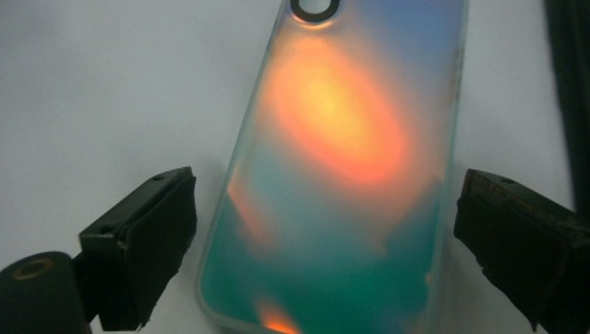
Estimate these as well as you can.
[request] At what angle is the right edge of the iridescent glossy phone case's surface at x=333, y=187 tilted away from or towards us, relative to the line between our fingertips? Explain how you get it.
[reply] Normal (right, down, forward): x=-0.02, y=-0.25, z=-0.97
Line between the fingertips: x=1.00, y=0.01, z=0.01
Result: 2 degrees towards us
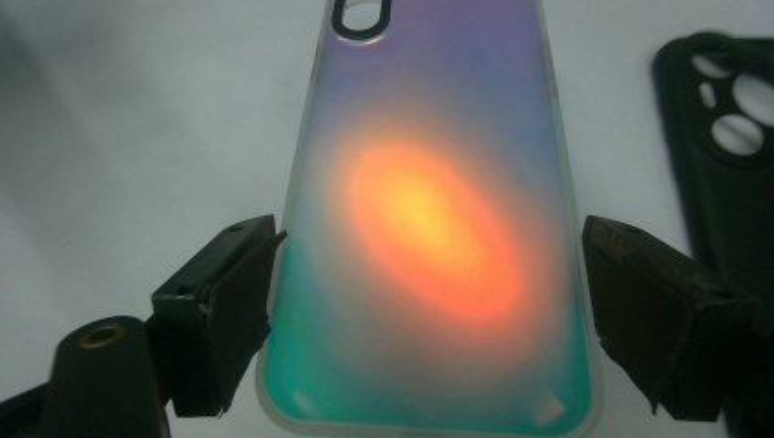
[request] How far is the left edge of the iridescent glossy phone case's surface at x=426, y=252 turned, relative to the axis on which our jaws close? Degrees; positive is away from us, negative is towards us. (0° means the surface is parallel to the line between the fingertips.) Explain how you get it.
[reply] Normal (right, down, forward): x=-0.06, y=-0.35, z=-0.93
Line between the fingertips: x=1.00, y=0.01, z=0.01
Result: 4
